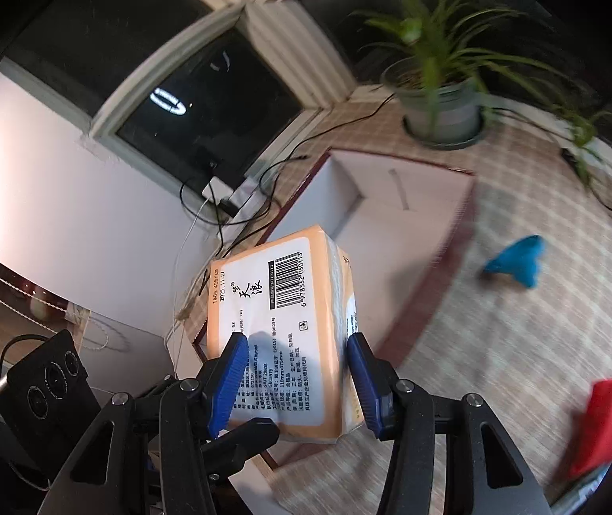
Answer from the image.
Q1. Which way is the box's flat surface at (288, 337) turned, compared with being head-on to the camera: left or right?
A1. Left.

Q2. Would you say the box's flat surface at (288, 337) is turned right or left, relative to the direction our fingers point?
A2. Left.

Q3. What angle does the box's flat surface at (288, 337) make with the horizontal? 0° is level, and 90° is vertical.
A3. 8 degrees.

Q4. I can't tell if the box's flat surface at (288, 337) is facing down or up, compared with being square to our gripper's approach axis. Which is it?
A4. Up.

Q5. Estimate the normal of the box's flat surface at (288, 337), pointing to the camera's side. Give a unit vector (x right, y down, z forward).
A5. x=-0.46, y=-0.36, z=-0.81

